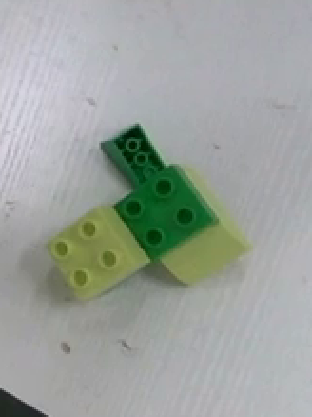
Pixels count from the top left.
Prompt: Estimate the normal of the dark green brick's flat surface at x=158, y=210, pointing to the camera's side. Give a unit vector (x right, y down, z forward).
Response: x=-0.29, y=-0.02, z=-0.96

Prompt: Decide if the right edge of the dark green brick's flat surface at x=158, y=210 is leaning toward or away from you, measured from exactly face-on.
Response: toward

